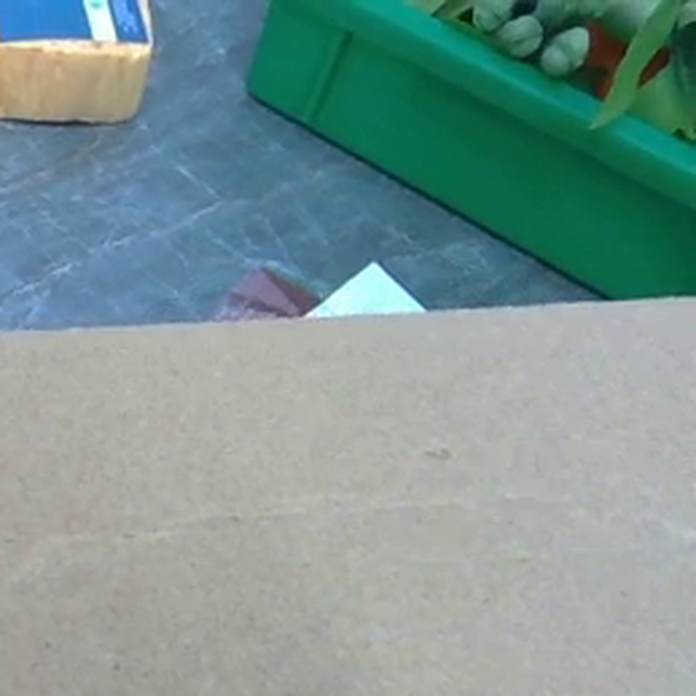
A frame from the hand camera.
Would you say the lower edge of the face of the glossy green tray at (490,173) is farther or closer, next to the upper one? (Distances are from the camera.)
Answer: Farther
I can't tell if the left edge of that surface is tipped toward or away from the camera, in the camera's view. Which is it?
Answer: Away from the camera
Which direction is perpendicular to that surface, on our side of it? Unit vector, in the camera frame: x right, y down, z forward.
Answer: [-0.52, 0.59, -0.62]
